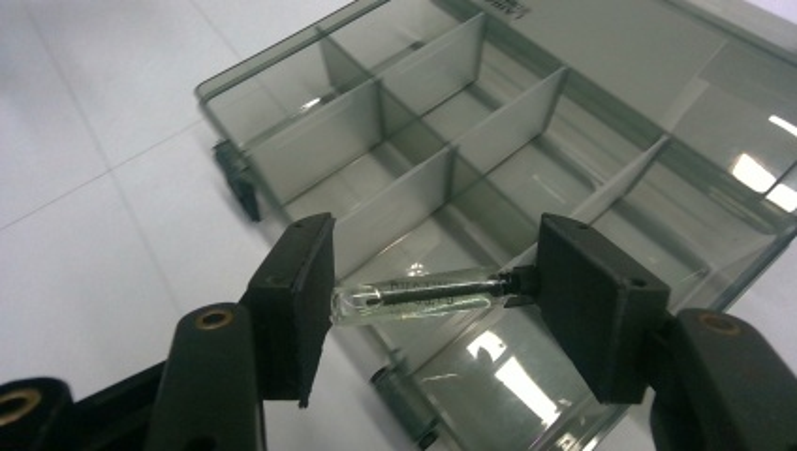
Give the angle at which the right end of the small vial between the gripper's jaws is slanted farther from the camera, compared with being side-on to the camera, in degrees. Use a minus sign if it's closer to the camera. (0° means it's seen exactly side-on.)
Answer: 2
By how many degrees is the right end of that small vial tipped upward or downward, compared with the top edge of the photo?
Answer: Upward by 8 deg.
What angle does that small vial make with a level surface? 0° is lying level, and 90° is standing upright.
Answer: 0 deg.
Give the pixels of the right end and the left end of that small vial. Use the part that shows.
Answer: (511, 284) and (330, 311)
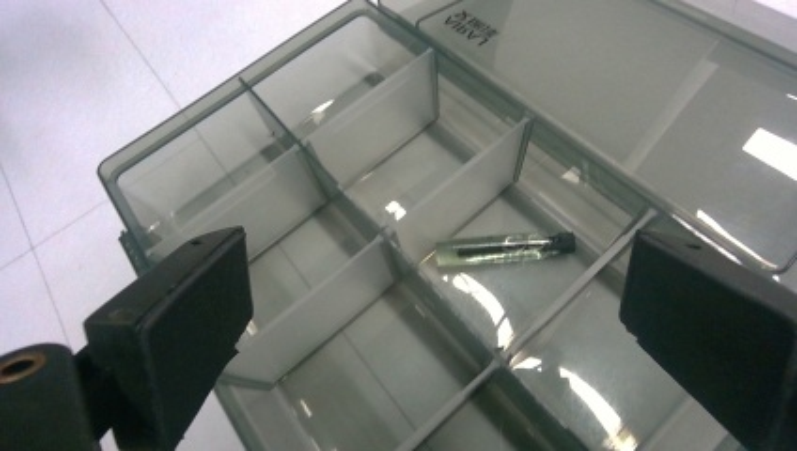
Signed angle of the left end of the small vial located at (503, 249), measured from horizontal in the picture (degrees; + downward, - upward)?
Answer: 4
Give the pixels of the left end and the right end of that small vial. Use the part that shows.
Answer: (436, 254) and (574, 243)
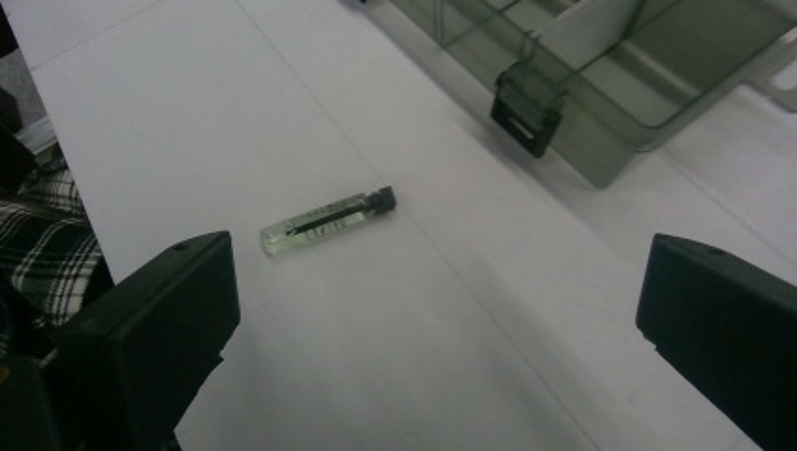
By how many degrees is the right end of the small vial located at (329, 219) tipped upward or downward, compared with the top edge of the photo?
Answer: Upward by 19 deg.
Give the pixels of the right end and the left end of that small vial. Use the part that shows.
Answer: (393, 197) and (261, 242)
